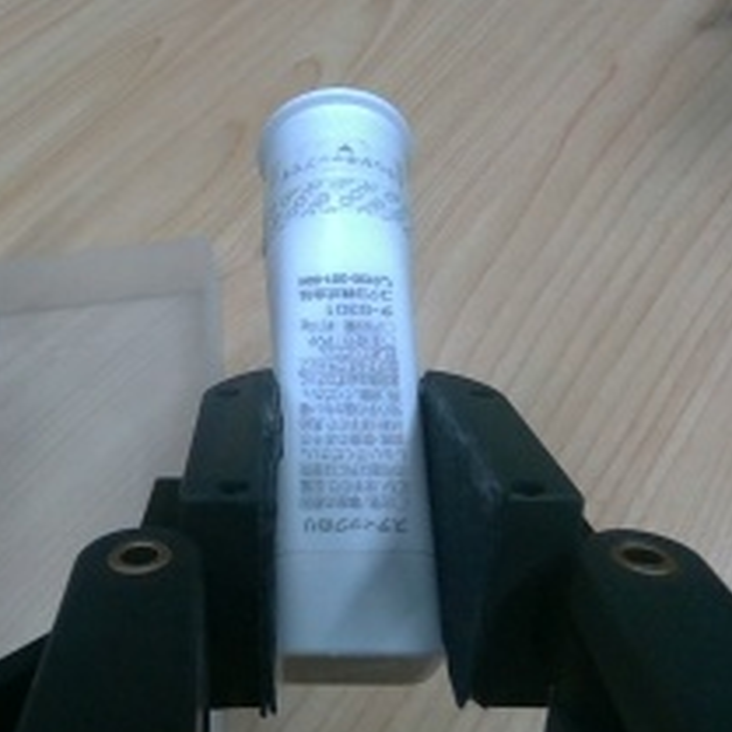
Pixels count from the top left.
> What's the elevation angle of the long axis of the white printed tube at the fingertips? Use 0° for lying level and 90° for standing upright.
10°.
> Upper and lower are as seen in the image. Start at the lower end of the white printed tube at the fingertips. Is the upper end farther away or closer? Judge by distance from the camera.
Farther away.
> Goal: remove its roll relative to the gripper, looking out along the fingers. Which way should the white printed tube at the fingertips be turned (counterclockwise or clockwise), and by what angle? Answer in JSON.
{"turn": "CW", "degrees": 1}
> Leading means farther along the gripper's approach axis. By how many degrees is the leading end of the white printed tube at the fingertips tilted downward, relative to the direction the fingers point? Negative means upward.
-50
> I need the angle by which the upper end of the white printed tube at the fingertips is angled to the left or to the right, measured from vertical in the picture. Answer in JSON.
{"direction": "left", "degrees": 3}
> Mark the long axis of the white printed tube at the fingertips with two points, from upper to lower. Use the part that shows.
x=333, y=88 and x=363, y=681
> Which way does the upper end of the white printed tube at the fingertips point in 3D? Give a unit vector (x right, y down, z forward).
x=-0.06, y=-0.90, z=0.43
